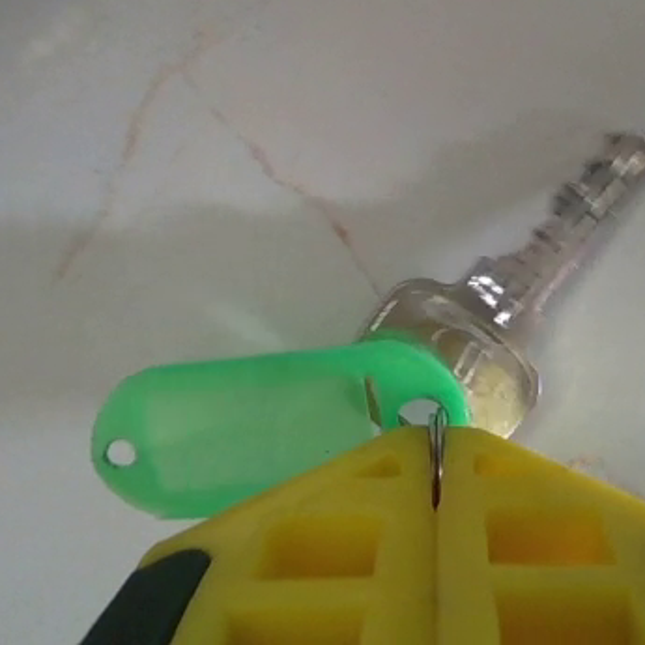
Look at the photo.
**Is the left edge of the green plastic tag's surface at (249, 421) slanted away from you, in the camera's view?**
yes

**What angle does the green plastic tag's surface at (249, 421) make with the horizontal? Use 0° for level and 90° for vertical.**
4 degrees

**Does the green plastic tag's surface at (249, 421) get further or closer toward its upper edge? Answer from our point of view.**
closer

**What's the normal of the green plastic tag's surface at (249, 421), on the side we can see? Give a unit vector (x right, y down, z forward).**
(-0.26, 0.17, -0.95)

